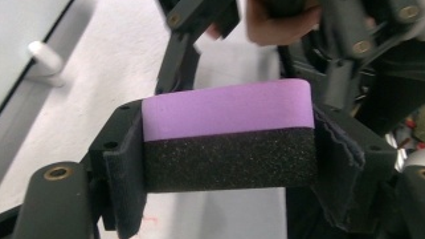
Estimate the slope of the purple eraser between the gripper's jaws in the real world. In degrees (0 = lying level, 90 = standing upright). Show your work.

Ends: left [142, 121]; right [311, 101]
Axis, right to left (right, down, forward): (-0.99, 0.11, 0.09)
Up: (0.26, -0.58, -0.77)
Result: 23 degrees

